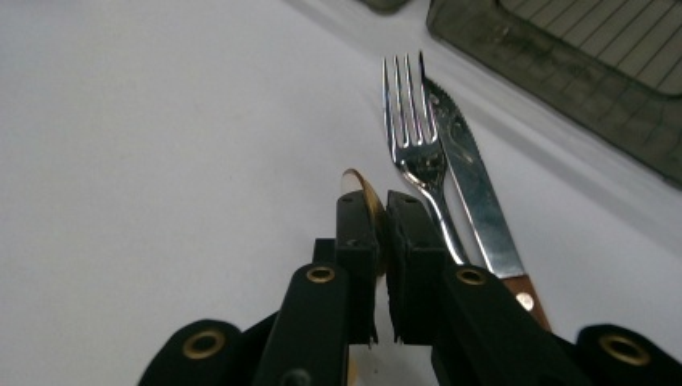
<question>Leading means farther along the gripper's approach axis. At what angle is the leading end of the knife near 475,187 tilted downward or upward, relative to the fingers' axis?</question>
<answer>43 degrees upward.</answer>
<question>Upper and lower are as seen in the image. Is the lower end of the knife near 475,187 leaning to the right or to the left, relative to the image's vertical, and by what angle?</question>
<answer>22 degrees to the right.</answer>
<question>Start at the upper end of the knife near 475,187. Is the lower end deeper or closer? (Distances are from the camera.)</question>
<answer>Closer.</answer>
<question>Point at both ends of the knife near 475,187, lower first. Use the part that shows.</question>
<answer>534,332 and 420,55</answer>
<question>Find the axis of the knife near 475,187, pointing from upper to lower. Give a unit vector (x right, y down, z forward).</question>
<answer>x=0.17, y=0.86, z=-0.48</answer>
